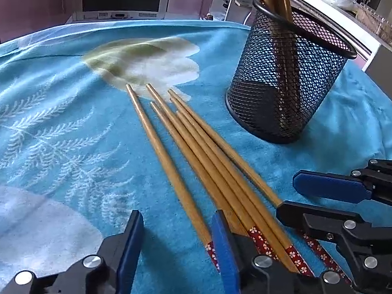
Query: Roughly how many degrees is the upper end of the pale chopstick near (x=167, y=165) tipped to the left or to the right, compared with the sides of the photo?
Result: 27 degrees to the left
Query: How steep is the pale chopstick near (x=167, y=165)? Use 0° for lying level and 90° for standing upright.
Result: 0 degrees
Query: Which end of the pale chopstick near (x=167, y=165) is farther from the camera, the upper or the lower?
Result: the upper end
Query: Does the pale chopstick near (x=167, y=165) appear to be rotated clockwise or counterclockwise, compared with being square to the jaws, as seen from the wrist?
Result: counterclockwise
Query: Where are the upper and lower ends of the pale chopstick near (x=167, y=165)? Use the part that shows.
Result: (x=126, y=85) and (x=209, y=244)
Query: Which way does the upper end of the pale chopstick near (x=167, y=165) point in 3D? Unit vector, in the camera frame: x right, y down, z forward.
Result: [-0.46, -0.74, 0.49]
